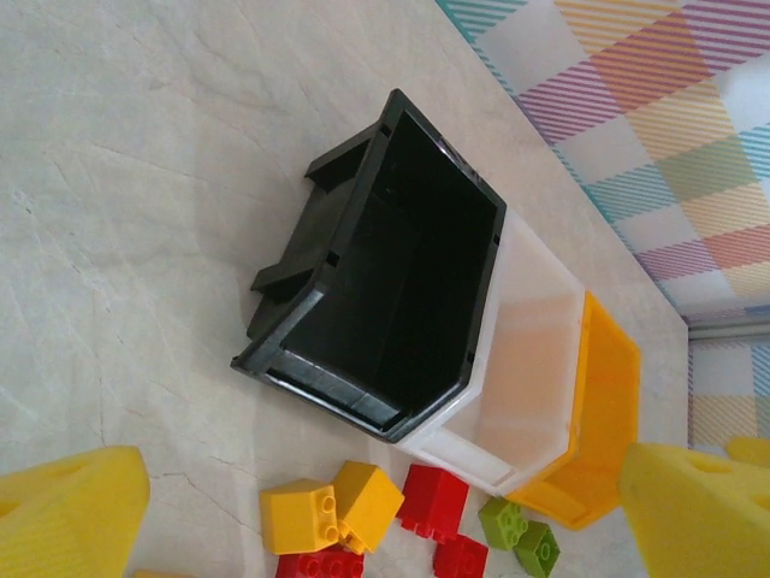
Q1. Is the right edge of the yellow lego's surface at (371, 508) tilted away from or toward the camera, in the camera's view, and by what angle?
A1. 41 degrees away from the camera

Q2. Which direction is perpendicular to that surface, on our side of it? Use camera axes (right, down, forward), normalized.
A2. [0.67, -0.16, -0.73]

